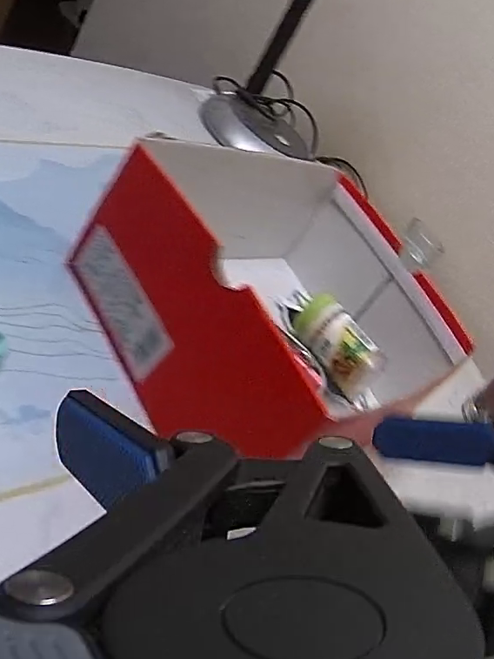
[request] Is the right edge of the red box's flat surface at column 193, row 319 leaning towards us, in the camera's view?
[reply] Yep.
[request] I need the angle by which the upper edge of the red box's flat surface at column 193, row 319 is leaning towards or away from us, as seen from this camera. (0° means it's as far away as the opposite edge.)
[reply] Towards by 5°.
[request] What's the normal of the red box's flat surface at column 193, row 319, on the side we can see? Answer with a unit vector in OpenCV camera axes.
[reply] (-0.60, 0.08, -0.80)
